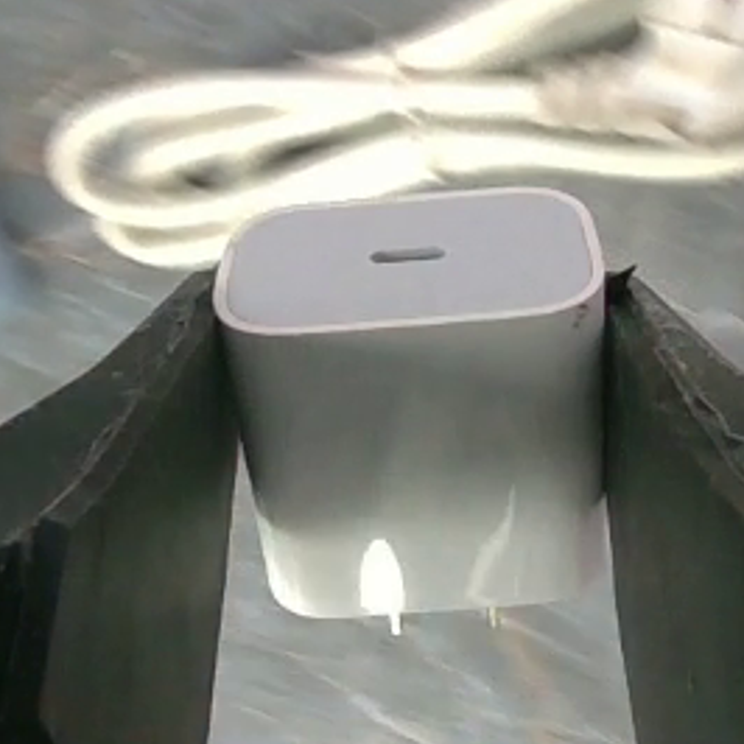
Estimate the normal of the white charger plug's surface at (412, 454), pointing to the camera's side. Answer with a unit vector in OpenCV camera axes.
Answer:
(-0.03, 0.59, -0.81)
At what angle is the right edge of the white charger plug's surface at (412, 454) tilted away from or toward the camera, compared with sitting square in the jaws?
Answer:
1° away
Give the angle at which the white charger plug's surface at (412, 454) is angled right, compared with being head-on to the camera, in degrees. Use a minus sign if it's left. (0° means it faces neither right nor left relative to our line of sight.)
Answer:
0
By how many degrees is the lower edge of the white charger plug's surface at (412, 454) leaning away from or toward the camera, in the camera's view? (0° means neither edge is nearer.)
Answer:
40° away
